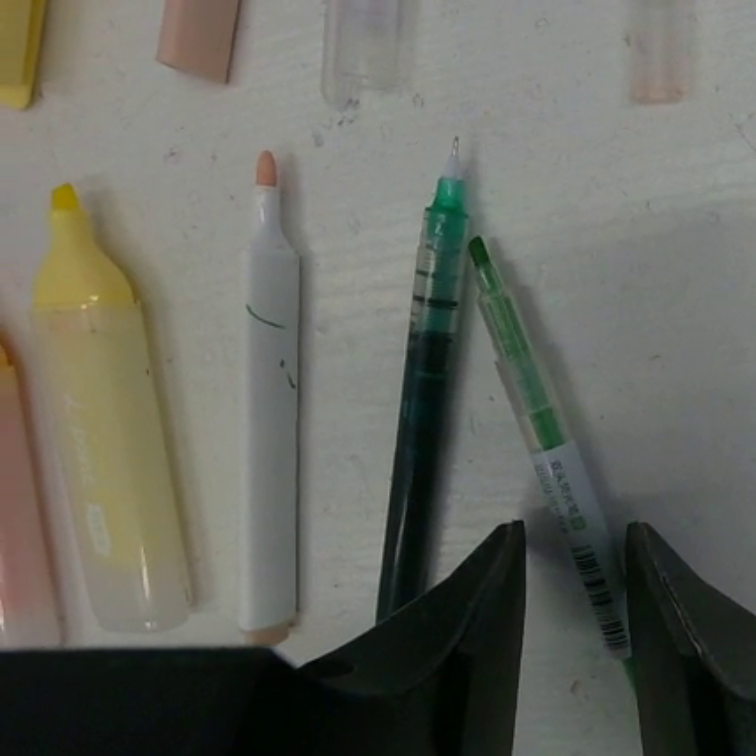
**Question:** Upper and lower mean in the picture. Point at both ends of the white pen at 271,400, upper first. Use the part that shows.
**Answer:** 276,152 and 269,644

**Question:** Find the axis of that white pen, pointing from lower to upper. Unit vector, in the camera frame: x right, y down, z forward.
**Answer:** (0.05, -0.98, -0.16)

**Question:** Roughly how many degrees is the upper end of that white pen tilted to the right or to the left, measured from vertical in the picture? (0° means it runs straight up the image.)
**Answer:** 1 degree right

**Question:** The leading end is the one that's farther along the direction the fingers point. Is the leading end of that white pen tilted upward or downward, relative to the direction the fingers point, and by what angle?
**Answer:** 52 degrees up

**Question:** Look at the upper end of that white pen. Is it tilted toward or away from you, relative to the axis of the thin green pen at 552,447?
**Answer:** toward

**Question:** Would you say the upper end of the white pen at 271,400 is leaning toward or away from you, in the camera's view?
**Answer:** toward

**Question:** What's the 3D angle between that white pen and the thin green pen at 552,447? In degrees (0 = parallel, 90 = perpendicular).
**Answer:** 27 degrees

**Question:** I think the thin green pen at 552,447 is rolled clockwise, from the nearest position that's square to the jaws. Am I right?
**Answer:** no

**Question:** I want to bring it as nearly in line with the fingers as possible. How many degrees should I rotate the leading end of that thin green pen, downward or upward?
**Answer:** turn it 48 degrees down

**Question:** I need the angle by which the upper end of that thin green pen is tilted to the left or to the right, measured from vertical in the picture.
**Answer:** 21 degrees left

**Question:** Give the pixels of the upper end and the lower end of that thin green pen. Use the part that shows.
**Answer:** 472,239 and 632,655

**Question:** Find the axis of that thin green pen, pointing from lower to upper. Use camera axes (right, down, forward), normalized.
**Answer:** (-0.36, -0.93, 0.05)

